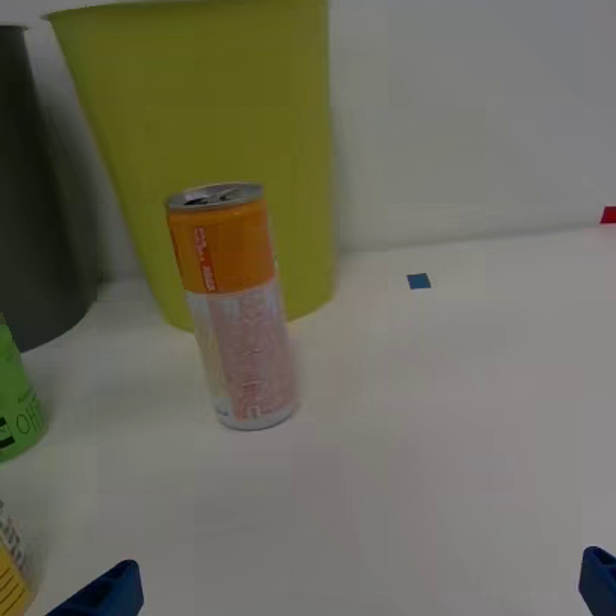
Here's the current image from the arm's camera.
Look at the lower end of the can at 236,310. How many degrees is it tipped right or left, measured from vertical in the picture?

12 deg right.

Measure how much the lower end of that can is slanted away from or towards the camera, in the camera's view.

23 deg away.

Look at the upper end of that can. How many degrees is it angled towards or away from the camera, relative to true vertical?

0 deg.

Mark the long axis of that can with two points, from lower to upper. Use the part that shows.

261,428 and 210,185

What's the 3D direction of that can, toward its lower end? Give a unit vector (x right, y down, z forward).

[0.12, 0.91, 0.39]

